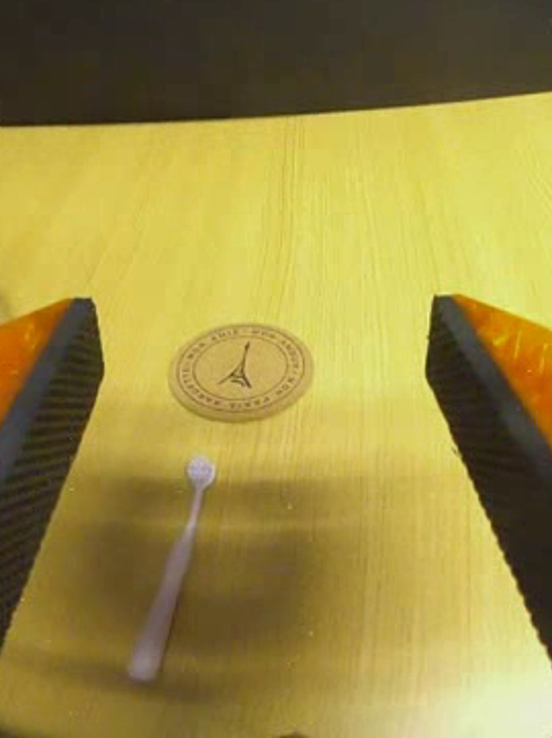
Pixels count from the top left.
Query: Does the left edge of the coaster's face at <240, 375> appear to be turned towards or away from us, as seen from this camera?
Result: Away
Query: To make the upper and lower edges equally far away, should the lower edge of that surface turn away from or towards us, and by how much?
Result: Turn it away from us by 34 deg
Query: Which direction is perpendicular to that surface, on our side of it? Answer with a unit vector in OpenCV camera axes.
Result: [-0.12, -0.56, -0.82]
